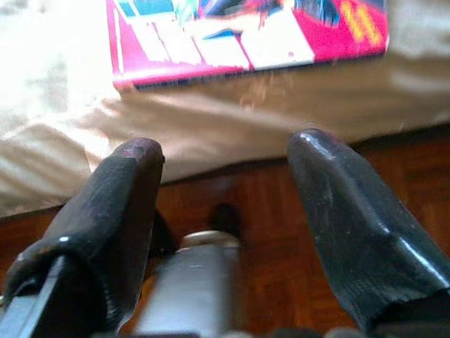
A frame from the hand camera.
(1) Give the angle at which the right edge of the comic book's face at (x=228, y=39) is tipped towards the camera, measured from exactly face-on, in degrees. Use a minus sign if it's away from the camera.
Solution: 6
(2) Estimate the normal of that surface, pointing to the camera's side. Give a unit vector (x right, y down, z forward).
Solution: x=-0.11, y=0.06, z=-0.99
